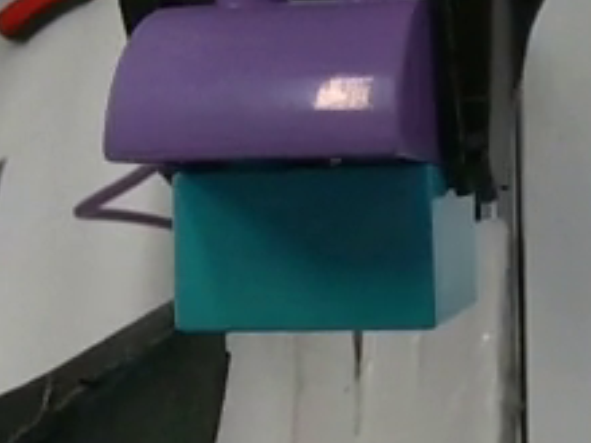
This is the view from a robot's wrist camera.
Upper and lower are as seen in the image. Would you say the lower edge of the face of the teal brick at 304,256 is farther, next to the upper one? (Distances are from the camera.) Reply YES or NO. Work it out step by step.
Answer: Normal (right, down, forward): x=-0.16, y=0.15, z=-0.98
Result: YES
